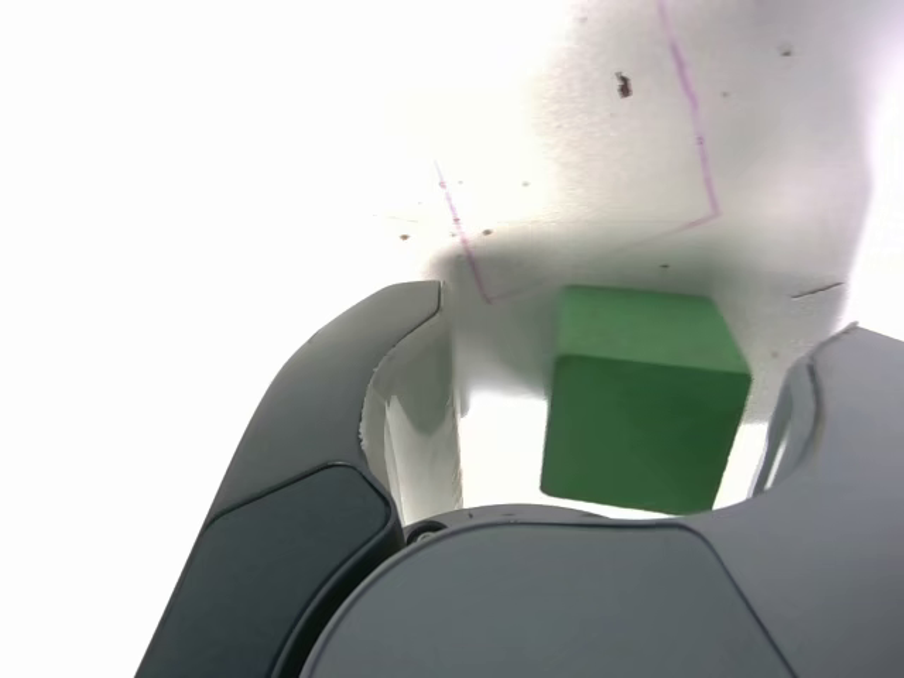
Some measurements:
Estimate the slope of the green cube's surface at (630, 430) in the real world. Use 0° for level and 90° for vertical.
1°
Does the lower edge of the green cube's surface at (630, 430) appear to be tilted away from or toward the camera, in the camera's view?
away from the camera
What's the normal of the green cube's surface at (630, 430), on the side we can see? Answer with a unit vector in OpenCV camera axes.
[-0.20, 0.45, -0.87]
